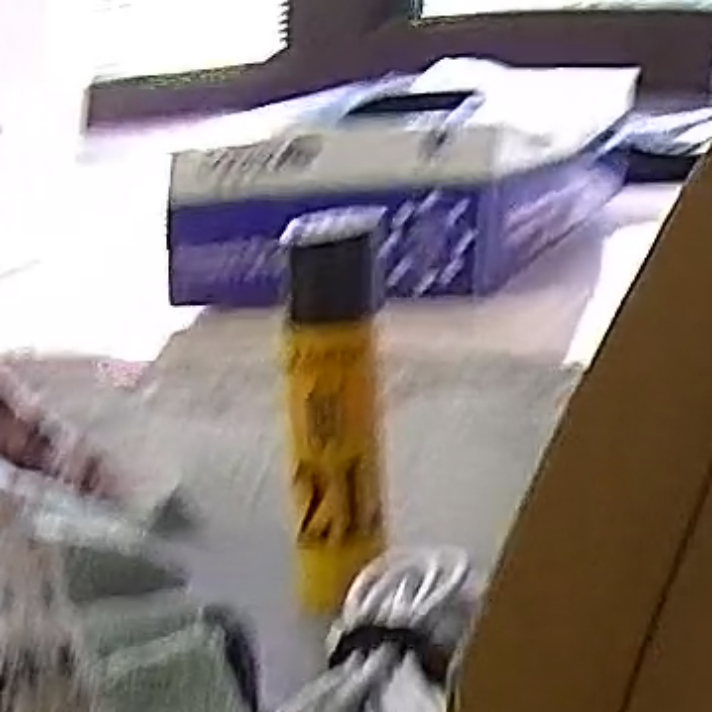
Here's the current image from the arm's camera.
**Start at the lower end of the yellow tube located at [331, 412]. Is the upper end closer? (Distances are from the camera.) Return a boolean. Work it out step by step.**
Ends: upper [330, 212]; lower [345, 611]
Axis, lower to upper (right, down, forward): x=-0.08, y=-0.97, z=-0.21
Result: True

